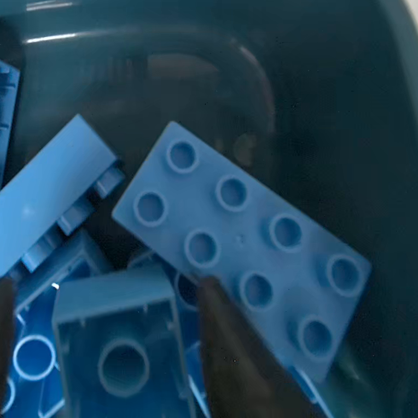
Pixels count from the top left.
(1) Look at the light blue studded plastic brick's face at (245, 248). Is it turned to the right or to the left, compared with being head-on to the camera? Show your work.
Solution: Normal (right, down, forward): [0.08, 0.04, -1.00]
Result: right
